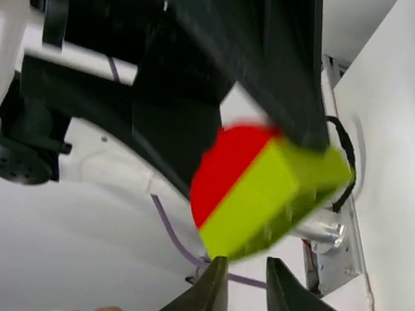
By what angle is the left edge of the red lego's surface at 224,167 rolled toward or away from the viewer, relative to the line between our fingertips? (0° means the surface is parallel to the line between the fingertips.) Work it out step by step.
Normal (right, down, forward): x=-0.85, y=-0.01, z=-0.53
Line between the fingertips: x=0.99, y=-0.01, z=-0.11
Result: Away from the viewer by 51°
